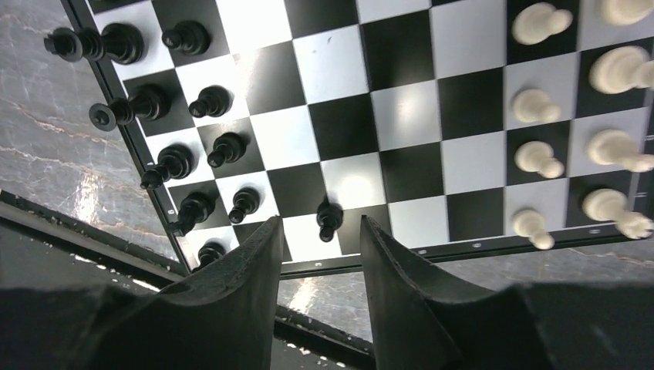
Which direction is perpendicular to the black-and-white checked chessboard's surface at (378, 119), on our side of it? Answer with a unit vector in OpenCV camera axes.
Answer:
x=-0.09, y=0.41, z=-0.91
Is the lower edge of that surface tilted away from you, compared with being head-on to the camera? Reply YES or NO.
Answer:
YES
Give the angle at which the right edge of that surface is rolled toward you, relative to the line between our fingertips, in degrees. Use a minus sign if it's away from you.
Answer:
6
